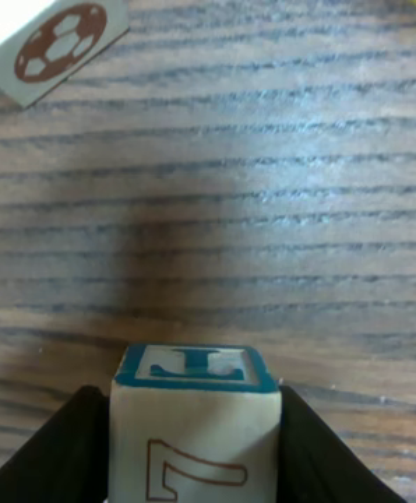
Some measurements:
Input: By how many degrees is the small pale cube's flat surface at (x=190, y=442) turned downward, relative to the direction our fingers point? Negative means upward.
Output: -23
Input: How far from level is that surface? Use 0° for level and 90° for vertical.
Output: 1°
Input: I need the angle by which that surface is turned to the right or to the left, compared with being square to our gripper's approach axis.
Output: to the left by 3°
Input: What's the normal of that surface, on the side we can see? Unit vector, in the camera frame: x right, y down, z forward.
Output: x=0.02, y=0.05, z=-1.00
